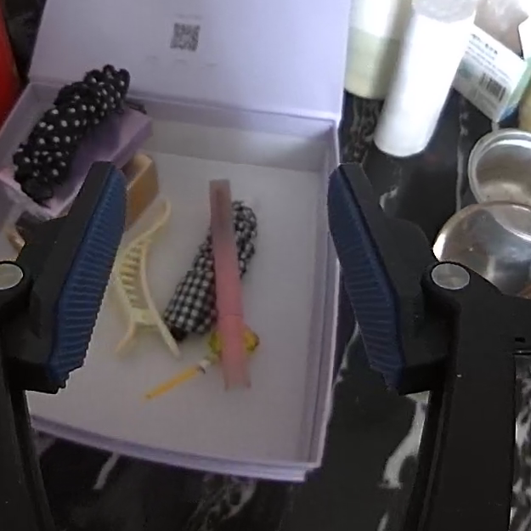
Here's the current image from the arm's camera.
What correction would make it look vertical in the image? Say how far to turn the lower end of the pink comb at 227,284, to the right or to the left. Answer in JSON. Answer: {"turn": "left", "degrees": 4}
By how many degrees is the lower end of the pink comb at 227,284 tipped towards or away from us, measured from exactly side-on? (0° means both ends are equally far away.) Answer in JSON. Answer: {"direction": "towards", "degrees": 25}
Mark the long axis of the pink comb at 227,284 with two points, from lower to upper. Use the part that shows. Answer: 236,388 and 219,180
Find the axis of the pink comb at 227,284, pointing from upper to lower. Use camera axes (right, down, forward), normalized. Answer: (0.11, 0.90, -0.43)
